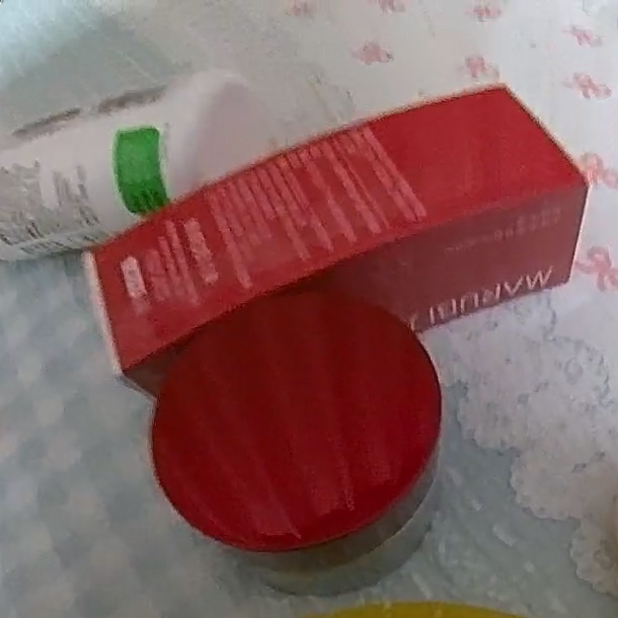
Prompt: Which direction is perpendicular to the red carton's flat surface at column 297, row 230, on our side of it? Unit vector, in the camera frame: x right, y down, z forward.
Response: [-0.24, -0.52, -0.82]

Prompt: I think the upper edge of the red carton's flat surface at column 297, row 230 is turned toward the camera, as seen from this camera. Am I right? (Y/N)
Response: N

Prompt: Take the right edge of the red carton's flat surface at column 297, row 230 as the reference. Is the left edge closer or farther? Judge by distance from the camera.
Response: Farther.

